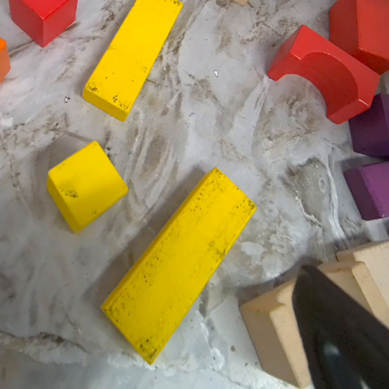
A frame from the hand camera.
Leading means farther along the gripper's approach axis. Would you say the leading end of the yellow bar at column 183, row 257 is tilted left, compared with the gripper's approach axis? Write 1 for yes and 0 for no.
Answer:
0
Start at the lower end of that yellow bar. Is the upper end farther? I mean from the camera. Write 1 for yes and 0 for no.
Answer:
1
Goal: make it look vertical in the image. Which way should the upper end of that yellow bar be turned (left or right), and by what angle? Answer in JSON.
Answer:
{"turn": "left", "degrees": 34}
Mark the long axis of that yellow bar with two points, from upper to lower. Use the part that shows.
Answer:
column 234, row 182 and column 127, row 340
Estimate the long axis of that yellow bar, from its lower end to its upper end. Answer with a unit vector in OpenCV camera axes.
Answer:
x=0.58, y=-0.71, z=0.39
